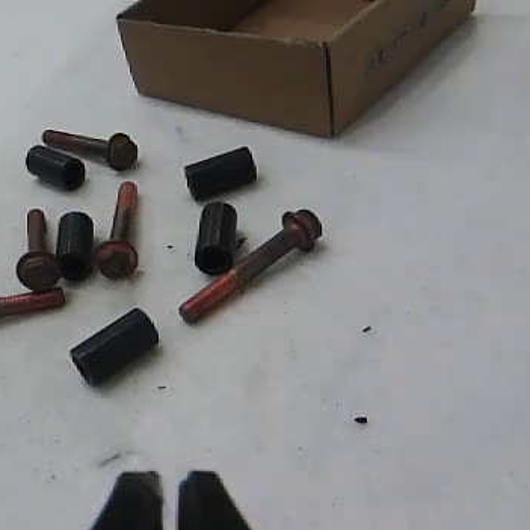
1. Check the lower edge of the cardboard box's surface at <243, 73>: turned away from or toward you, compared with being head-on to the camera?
away
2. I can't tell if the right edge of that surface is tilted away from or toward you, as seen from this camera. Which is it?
toward
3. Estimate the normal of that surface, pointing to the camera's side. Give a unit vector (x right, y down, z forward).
(-0.57, 0.60, -0.56)
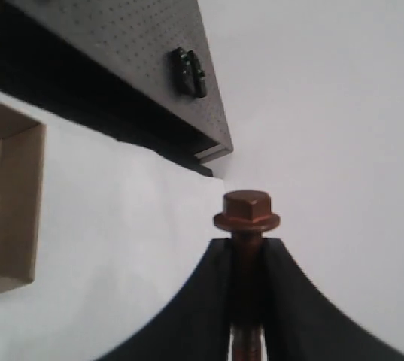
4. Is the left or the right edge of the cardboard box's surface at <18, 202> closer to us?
right
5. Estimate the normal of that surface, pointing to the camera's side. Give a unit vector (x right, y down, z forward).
(-0.41, -0.32, -0.85)
